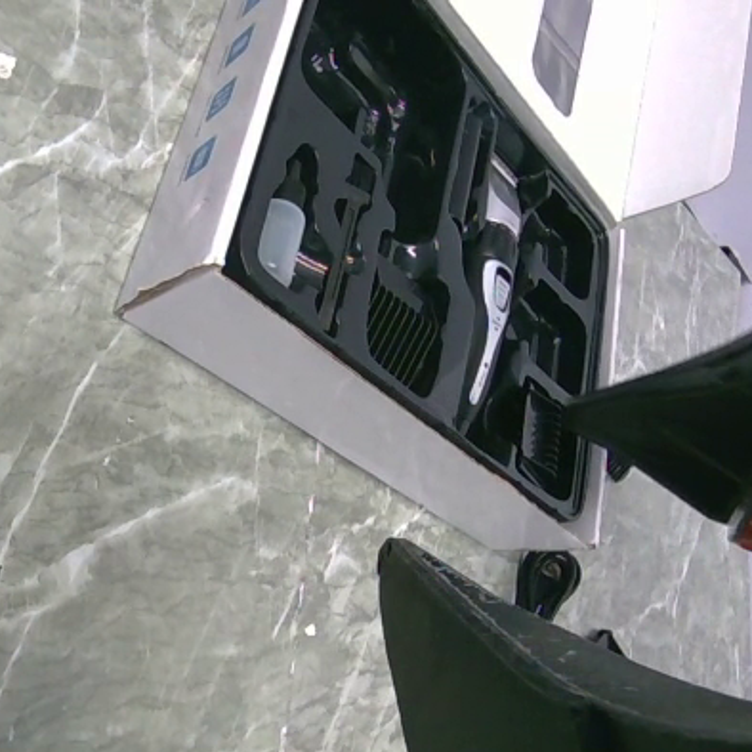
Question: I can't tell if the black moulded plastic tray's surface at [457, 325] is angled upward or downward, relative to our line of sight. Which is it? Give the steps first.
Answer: Normal (right, down, forward): x=0.80, y=-0.16, z=-0.58
Result: up

